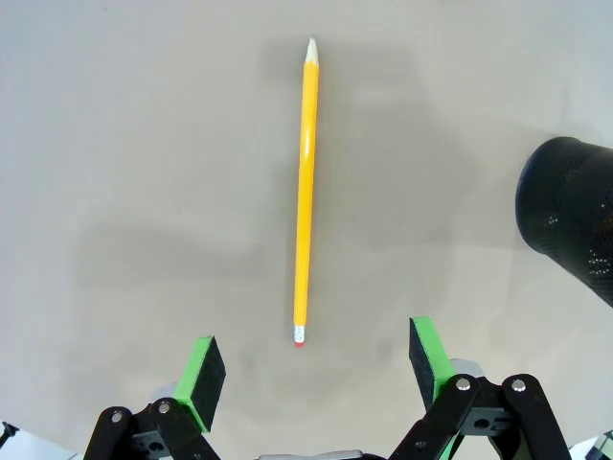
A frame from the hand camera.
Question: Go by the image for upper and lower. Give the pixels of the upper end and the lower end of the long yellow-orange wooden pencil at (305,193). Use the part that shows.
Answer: (312,38) and (299,347)

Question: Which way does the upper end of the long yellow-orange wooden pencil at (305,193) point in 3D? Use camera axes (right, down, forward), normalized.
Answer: (0.04, -0.95, -0.32)

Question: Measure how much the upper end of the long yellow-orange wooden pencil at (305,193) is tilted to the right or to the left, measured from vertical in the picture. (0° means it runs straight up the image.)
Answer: 2 degrees right

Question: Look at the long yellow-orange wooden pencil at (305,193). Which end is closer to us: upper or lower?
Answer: Upper

